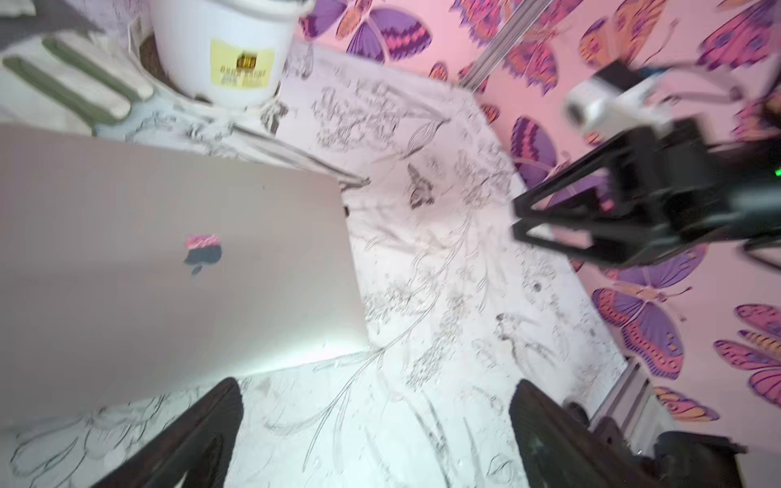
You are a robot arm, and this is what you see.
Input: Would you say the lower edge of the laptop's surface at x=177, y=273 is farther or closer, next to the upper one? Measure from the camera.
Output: closer
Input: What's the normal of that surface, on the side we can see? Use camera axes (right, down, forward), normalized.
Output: [0.52, -0.44, -0.73]
